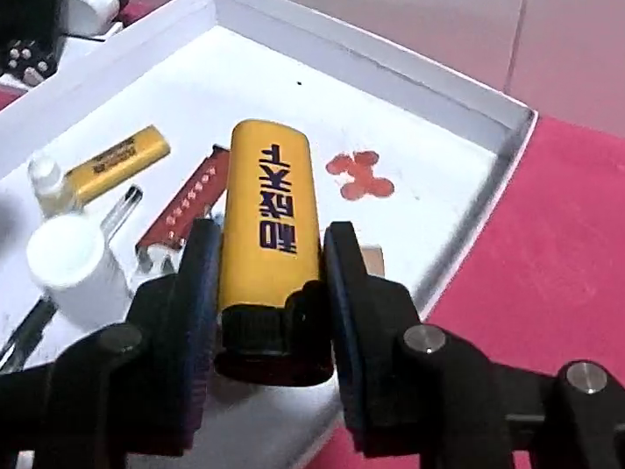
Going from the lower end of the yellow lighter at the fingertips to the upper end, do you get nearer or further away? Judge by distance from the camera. Further away.
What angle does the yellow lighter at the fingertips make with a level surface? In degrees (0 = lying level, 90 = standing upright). 6 deg.
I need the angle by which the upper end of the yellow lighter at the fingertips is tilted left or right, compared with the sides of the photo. 1 deg left.
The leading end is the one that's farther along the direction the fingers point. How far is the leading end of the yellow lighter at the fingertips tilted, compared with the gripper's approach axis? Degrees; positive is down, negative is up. -21
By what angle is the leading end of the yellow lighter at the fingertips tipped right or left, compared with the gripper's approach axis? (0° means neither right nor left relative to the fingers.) 1 deg left.
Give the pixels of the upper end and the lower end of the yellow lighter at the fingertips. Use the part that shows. column 270, row 119 and column 275, row 386
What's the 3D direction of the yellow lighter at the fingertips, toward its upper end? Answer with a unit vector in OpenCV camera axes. x=-0.07, y=-0.77, z=0.63
